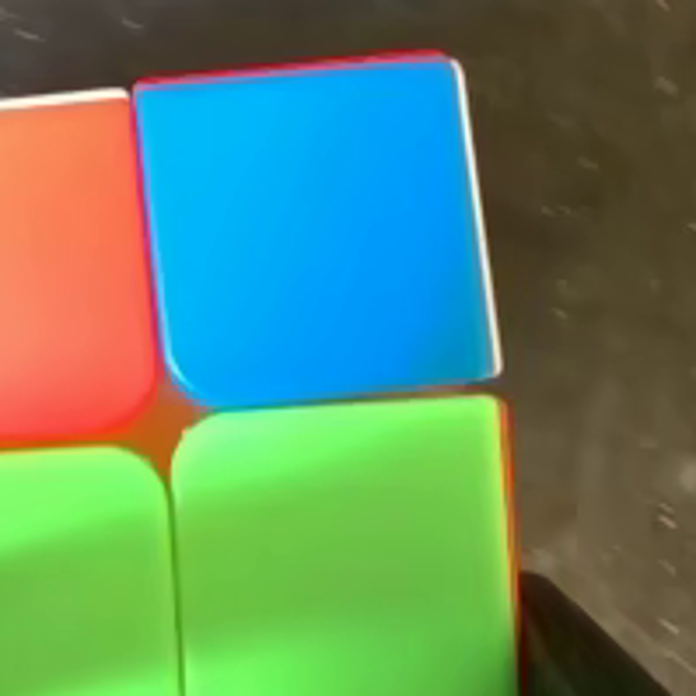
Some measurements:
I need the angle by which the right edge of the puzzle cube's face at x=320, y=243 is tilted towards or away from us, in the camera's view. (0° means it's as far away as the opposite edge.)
away from us by 7 degrees
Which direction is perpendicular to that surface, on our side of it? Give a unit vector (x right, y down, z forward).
(0.15, -0.04, -0.99)
